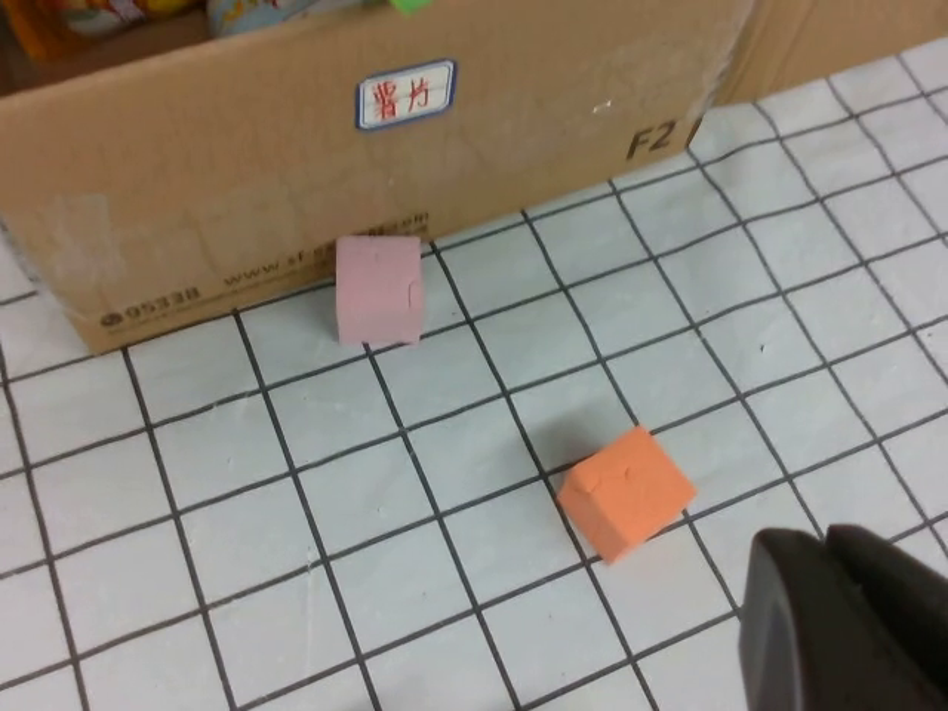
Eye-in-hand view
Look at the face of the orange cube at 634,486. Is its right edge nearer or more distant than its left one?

More distant

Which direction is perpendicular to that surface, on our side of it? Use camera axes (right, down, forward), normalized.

x=0.10, y=-0.41, z=-0.91

